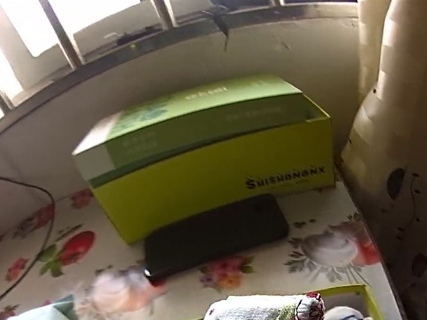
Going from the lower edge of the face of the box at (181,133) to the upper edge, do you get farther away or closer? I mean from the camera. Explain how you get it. Normal (right, down, forward): [0.09, 0.38, -0.92]
Result: Closer
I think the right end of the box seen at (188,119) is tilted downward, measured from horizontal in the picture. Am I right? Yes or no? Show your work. Ends: right (306,93); left (76,165)
Result: No
